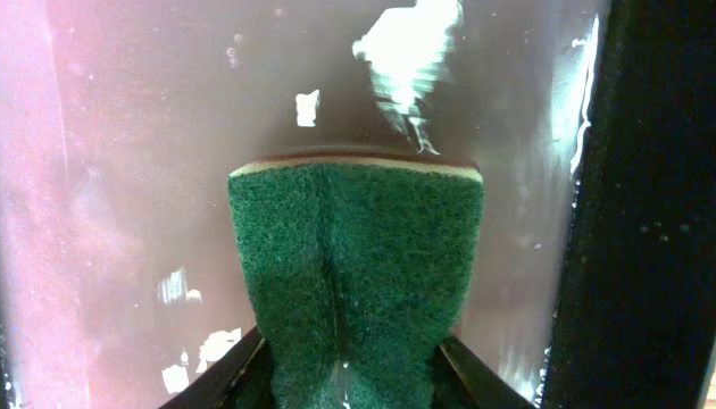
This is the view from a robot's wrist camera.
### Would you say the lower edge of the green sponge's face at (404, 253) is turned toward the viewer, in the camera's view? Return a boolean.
False

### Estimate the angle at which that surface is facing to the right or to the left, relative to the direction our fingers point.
4° left

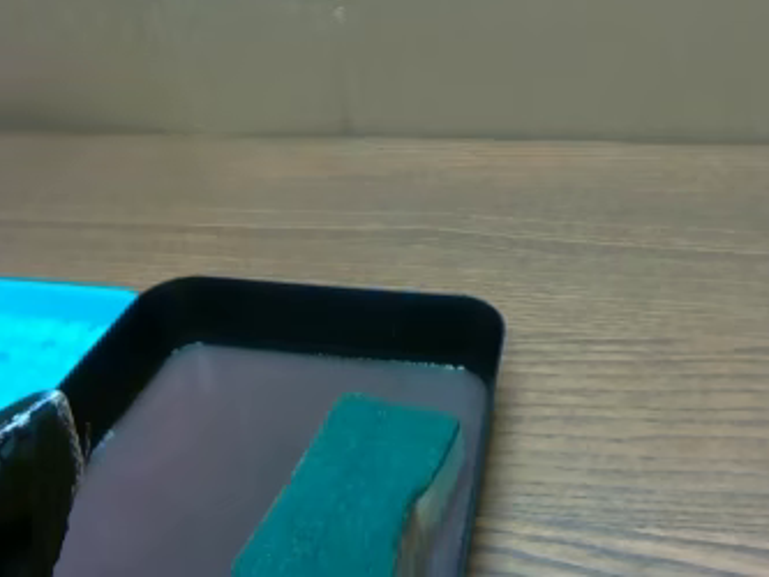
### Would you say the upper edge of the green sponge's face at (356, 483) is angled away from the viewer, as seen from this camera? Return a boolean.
True

